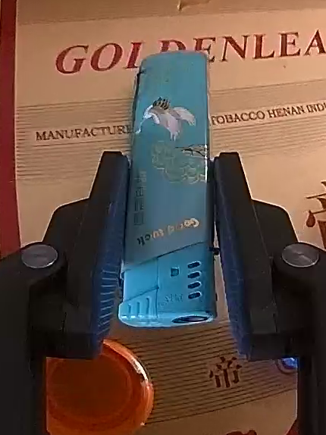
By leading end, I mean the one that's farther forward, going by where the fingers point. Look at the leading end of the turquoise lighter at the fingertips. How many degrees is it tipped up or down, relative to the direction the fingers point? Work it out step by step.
Ends: upper (x=168, y=49); lower (x=170, y=328)
Axis, lower to upper (right, down, forward): x=0.00, y=-0.98, z=0.21
Fingers: x=0.01, y=-0.59, z=0.80
Result: 41° up

